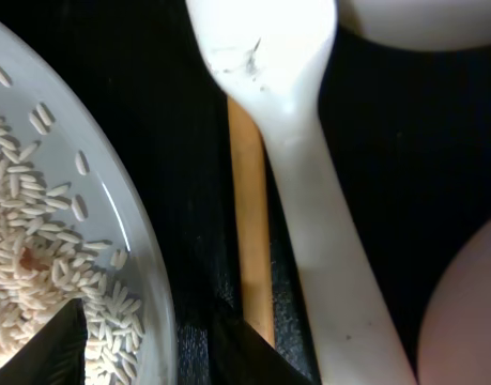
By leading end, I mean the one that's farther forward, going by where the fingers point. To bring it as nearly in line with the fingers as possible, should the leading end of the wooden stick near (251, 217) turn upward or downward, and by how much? Turn it downward by 74°.
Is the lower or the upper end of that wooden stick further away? The lower end.
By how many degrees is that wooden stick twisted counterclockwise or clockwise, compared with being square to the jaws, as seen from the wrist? Counterclockwise by 8°.
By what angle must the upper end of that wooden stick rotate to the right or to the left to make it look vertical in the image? Turn it to the right by 4°.
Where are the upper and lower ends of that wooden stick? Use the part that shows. (242, 96) and (260, 345)
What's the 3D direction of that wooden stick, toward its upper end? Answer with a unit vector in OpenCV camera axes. x=-0.08, y=-0.98, z=-0.20
